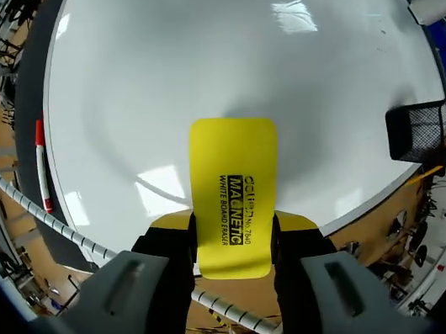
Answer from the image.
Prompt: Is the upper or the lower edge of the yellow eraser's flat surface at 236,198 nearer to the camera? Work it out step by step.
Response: Normal (right, down, forward): (-0.05, 0.13, -0.99)
Result: The upper edge

